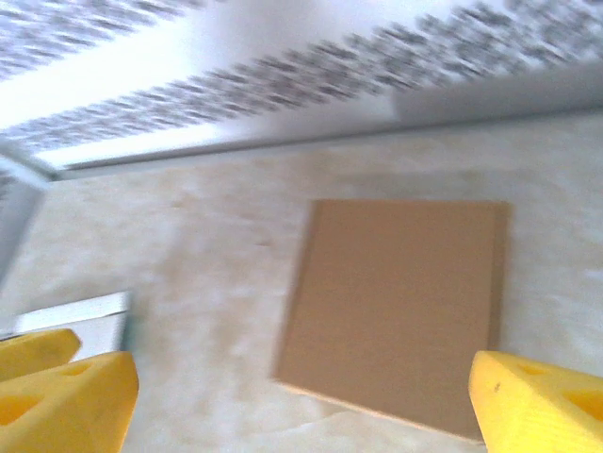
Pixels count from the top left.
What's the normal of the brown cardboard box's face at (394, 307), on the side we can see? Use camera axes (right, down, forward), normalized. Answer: (-0.44, -0.39, -0.81)
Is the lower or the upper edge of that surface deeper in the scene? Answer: The upper edge
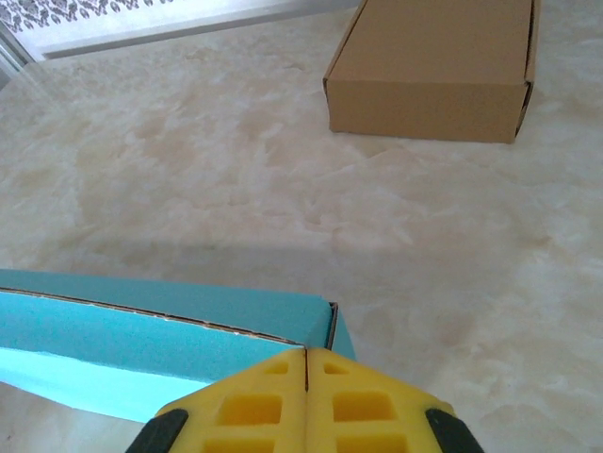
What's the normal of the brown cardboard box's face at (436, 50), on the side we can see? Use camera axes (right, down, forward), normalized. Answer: (-0.24, -0.56, -0.80)
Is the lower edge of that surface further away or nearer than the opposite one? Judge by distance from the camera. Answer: Nearer
